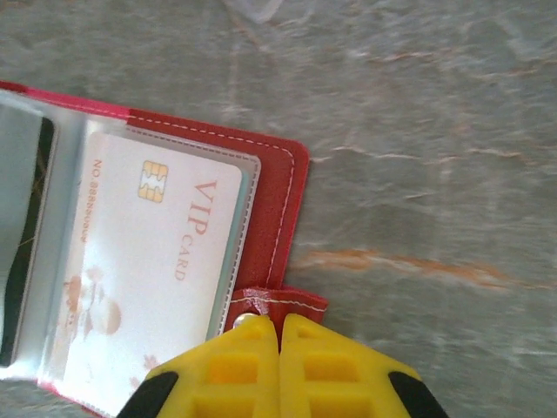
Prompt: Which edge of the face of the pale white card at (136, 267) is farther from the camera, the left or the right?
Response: left

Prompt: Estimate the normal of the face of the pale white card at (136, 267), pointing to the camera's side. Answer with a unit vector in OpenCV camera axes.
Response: (-0.25, 0.03, -0.97)

